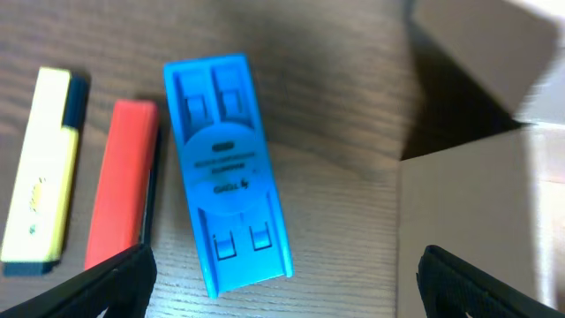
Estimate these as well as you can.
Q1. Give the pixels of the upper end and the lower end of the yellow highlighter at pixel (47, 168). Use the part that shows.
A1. (63, 69) and (29, 276)

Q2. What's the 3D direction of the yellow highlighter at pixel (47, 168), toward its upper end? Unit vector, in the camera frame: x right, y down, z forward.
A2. x=0.04, y=-0.99, z=0.15

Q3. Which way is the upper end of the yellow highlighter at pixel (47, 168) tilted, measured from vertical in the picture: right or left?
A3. Right.

